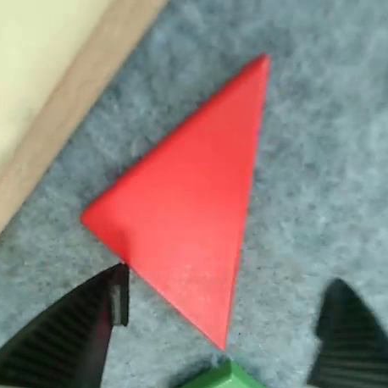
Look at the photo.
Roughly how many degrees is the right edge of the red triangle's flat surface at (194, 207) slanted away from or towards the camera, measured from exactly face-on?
2° away from the camera

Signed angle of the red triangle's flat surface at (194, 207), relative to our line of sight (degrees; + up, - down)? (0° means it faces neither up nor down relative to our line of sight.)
-26

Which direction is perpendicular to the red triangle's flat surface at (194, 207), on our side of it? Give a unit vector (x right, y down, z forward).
x=0.03, y=0.41, z=-0.91

